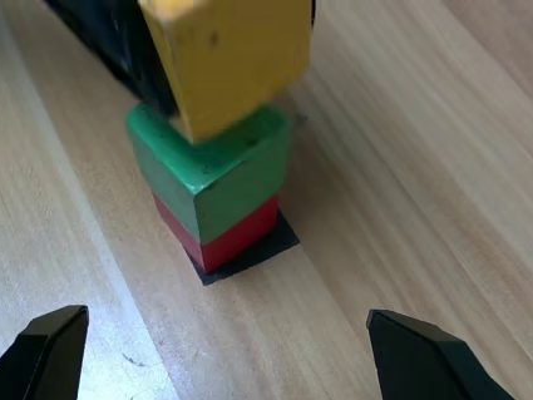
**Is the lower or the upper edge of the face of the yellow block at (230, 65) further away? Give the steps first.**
Normal (right, down, forward): x=0.60, y=0.59, z=-0.53
Result: Lower

